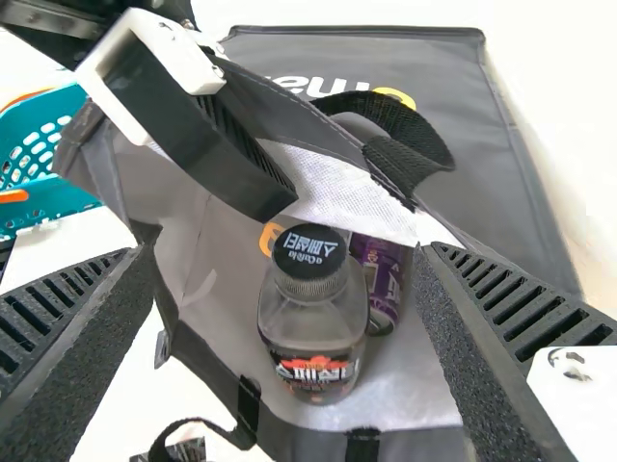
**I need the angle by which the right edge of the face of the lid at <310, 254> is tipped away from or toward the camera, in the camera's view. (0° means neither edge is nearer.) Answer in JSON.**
{"direction": "toward", "degrees": 7}

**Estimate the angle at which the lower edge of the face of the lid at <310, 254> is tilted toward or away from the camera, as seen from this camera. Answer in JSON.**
{"direction": "toward", "degrees": 23}

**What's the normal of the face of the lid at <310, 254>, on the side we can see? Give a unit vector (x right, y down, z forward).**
[-0.12, -0.45, -0.88]

